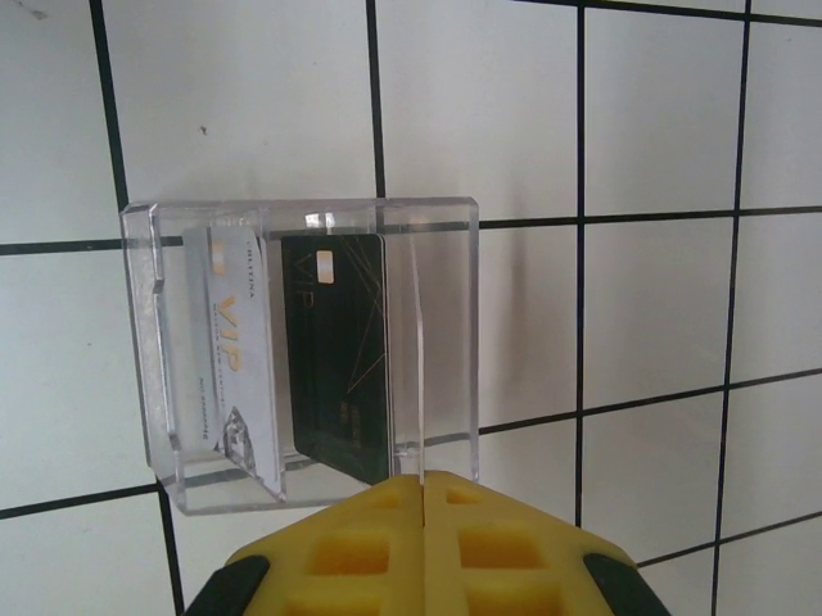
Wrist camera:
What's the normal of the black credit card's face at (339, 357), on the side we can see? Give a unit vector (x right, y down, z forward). (-0.56, 0.13, -0.81)
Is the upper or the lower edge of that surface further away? lower
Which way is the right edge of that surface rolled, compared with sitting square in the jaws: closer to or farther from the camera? closer
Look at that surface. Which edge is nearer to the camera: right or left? right
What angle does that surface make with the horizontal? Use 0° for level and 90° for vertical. 52 degrees
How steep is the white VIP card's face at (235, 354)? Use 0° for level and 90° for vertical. 60 degrees
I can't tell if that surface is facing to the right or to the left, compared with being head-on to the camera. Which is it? left
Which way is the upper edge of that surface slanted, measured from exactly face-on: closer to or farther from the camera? closer
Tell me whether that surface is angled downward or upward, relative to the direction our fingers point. up
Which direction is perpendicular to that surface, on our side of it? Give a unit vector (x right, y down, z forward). (-0.68, 0.12, -0.73)
